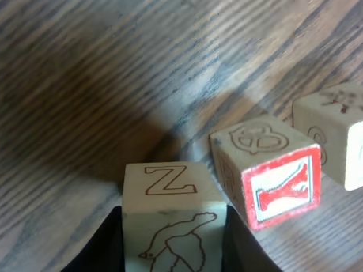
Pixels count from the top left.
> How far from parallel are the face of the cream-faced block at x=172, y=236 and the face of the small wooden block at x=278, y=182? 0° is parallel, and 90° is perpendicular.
8 degrees.
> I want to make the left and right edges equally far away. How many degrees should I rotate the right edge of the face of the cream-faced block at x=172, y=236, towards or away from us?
Turn it 7 degrees towards us.
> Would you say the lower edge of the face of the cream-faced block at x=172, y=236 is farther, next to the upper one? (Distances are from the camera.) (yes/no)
Yes.
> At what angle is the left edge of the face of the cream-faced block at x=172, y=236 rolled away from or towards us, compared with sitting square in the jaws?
5 degrees towards us.
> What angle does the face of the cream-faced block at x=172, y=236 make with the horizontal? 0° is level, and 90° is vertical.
9 degrees.
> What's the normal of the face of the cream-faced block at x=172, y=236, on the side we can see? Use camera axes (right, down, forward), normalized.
[0.13, 0.32, -0.94]
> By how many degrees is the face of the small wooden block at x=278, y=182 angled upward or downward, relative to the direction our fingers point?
4 degrees upward.
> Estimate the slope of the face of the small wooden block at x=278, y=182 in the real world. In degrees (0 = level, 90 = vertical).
2 degrees.
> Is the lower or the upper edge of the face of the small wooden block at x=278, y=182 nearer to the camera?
The upper edge.
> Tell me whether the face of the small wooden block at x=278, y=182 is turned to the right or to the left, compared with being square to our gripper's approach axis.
To the right.
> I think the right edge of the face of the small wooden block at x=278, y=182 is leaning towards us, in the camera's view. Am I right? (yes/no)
No.
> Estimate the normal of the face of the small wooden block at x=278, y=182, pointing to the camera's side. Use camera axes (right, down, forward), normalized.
[0.23, 0.39, -0.89]
